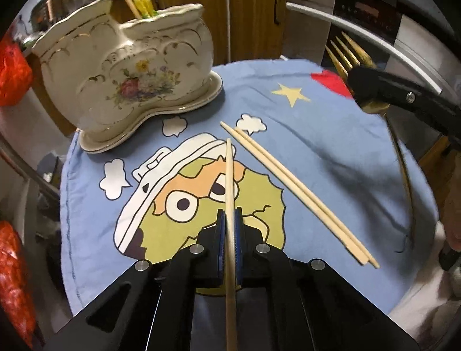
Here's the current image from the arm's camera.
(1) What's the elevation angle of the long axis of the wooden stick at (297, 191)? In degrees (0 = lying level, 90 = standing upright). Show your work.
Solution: Ends: right (366, 263); left (220, 122)
Axis, left to right (right, down, forward): [0.63, 0.66, -0.41]
Up: [-0.02, -0.49, -0.87]
Result: 1°
